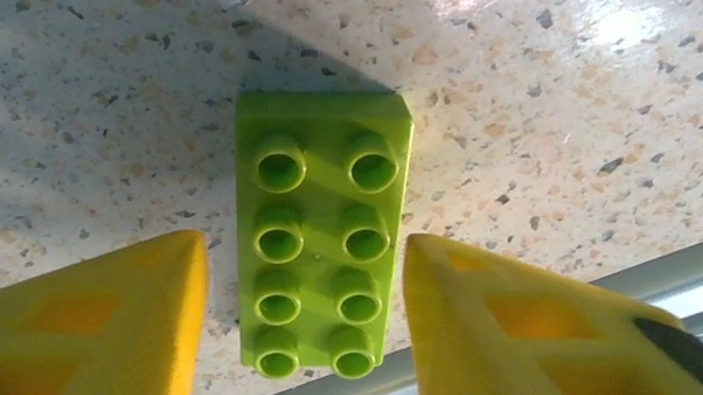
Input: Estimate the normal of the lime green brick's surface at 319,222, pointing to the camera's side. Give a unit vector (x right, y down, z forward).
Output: x=0.13, y=0.59, z=-0.79
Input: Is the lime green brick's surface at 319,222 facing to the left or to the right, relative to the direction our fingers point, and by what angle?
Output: right by 4 deg
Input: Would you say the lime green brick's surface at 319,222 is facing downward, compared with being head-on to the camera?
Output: yes
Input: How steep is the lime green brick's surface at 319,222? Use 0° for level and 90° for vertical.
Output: 1 deg
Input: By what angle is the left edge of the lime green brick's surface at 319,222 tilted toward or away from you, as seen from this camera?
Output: toward by 6 deg
